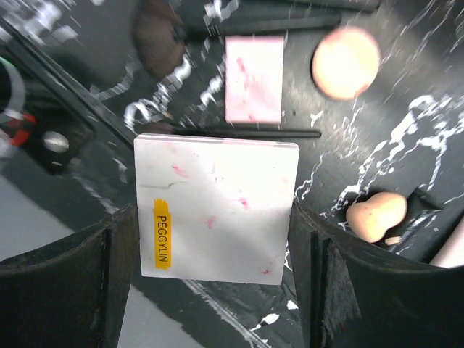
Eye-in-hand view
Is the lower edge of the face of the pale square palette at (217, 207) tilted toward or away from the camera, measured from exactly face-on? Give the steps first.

Normal (right, down, forward): [0.00, 0.28, -0.96]
Result: away from the camera

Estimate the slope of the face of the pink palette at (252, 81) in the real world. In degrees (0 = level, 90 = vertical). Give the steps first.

Normal (right, down, forward): [-0.07, 0.18, -0.98]
Up: [-0.07, 0.20, -0.98]
Result: 1°

